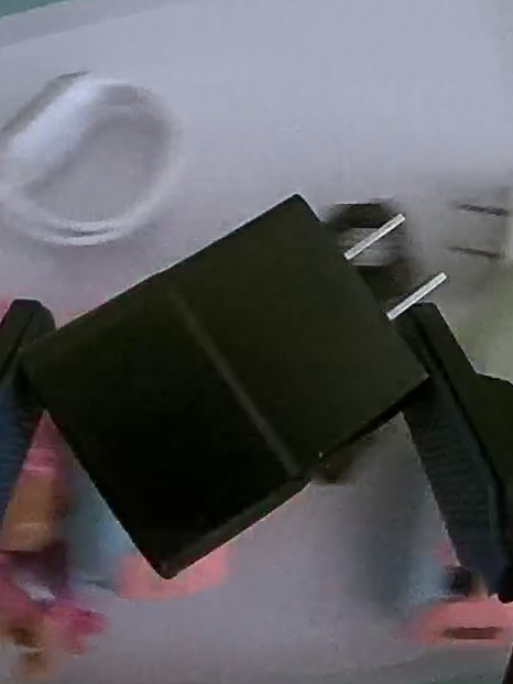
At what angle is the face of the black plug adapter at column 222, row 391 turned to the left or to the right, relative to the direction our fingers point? to the left by 2°
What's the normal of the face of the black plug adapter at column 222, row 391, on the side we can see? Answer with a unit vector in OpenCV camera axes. x=0.03, y=-0.14, z=-0.99
